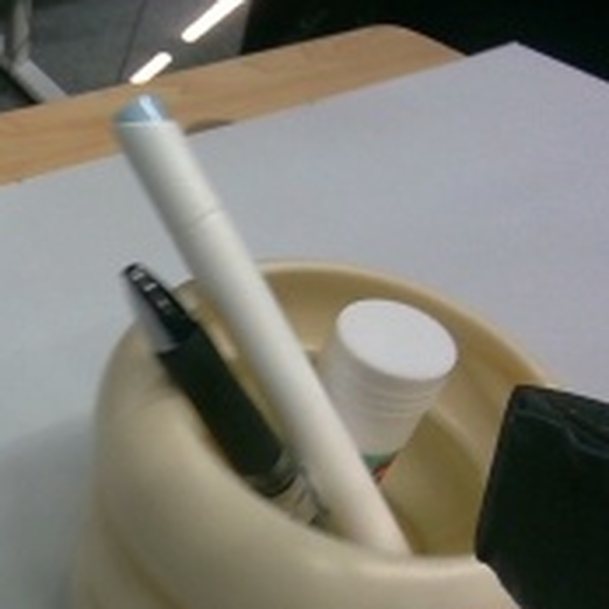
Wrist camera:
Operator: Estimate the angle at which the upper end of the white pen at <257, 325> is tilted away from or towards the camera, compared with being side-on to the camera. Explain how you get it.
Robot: Ends: upper <134, 100>; lower <385, 562>
Axis, lower to upper (right, down, forward): (-0.47, -0.88, -0.08)
Result: 5 degrees towards
